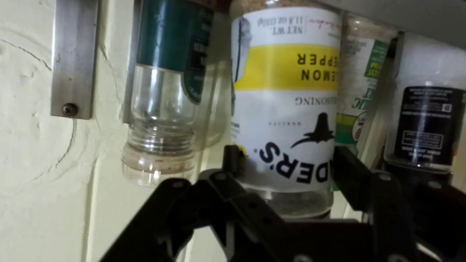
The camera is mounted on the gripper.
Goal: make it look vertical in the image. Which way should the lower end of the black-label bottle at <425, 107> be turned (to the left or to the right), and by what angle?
Turn it right by 3 degrees
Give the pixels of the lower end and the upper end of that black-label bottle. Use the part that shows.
<421, 181> and <429, 28>
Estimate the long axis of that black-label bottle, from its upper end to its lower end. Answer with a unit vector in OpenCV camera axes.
x=-0.04, y=1.00, z=0.01
